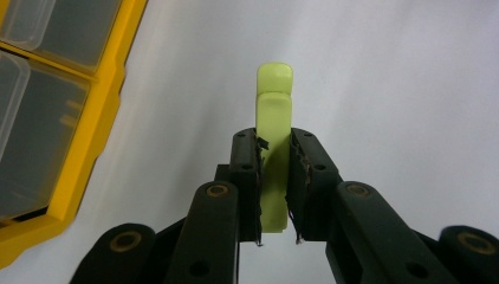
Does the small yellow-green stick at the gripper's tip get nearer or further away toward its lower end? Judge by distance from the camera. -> Further away.
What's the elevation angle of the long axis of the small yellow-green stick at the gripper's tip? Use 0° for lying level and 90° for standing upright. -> 18°.
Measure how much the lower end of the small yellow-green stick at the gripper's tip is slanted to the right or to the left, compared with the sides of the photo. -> 0°.
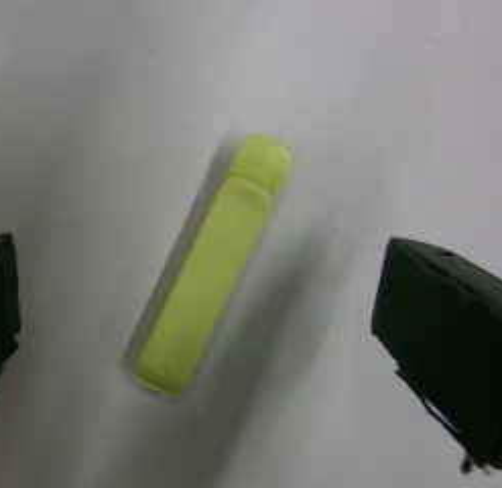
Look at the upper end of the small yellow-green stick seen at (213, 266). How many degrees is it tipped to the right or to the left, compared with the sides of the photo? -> 26° right.
